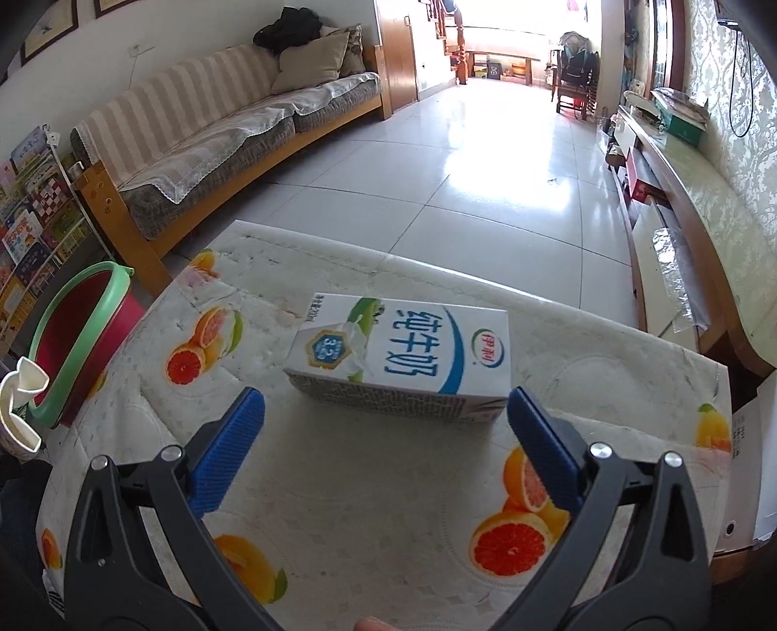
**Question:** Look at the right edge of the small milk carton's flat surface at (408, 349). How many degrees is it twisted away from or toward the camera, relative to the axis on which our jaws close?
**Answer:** toward by 5 degrees

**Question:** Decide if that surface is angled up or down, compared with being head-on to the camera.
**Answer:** up

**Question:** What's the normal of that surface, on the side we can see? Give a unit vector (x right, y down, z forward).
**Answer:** x=-0.08, y=-0.60, z=-0.80

